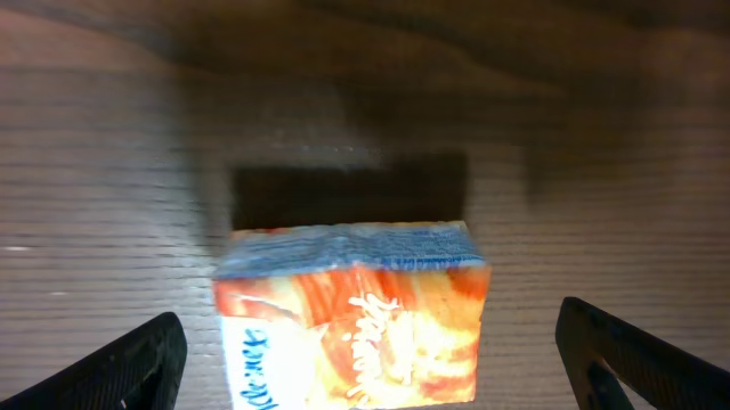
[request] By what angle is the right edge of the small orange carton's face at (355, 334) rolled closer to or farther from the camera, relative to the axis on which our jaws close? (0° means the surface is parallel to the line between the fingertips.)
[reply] Farther by 5 deg.
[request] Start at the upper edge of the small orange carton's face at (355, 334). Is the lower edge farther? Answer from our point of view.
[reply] Yes.
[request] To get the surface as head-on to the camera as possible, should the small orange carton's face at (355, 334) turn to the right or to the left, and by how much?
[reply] Turn it left by 5 deg.
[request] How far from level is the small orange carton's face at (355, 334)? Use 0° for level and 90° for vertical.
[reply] 4 deg.
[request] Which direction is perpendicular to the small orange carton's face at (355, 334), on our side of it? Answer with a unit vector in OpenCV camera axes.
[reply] x=0.09, y=0.28, z=-0.96
